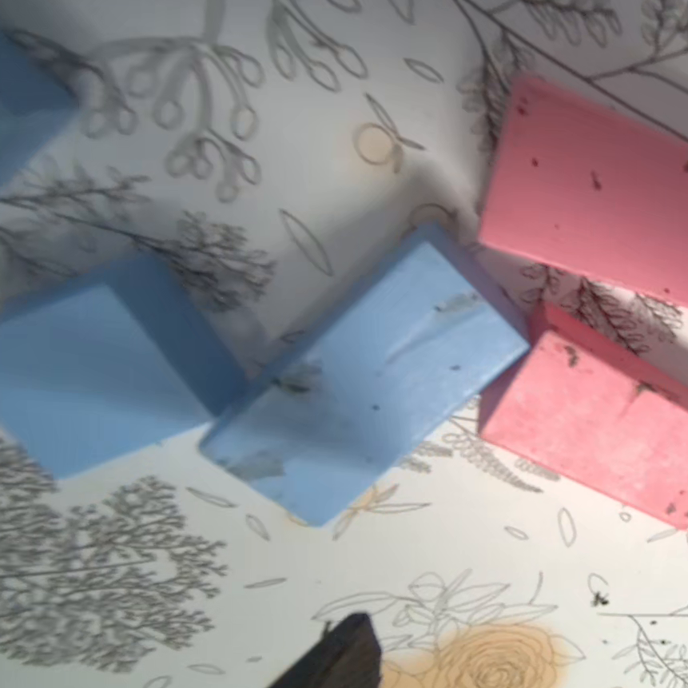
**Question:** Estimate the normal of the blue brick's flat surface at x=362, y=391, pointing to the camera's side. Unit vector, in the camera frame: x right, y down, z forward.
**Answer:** x=-0.18, y=0.45, z=-0.87

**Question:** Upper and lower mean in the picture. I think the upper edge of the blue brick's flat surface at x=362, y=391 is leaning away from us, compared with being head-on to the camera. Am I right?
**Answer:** no

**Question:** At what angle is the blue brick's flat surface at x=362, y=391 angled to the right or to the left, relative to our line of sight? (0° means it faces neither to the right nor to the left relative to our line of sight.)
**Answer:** left by 10 deg

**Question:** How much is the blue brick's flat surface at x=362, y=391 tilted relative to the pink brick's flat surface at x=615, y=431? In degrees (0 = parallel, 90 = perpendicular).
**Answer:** 3 deg

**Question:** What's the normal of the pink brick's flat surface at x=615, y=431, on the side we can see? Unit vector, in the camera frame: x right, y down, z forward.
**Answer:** x=-0.24, y=0.42, z=-0.87

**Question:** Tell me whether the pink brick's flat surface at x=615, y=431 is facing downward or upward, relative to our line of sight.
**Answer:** down

